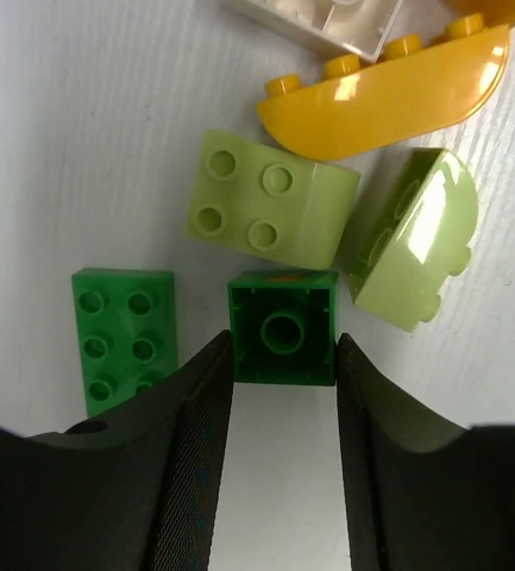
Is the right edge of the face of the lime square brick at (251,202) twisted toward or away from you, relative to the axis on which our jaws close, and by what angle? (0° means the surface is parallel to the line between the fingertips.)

6° away from me

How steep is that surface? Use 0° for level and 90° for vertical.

6°

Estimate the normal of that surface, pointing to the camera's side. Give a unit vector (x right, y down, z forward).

x=0.00, y=0.28, z=-0.96

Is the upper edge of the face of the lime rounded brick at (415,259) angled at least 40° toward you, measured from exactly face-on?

no

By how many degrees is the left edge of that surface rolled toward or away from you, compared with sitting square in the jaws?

3° toward me

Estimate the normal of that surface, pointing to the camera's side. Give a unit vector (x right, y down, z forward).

x=-0.04, y=0.32, z=-0.95

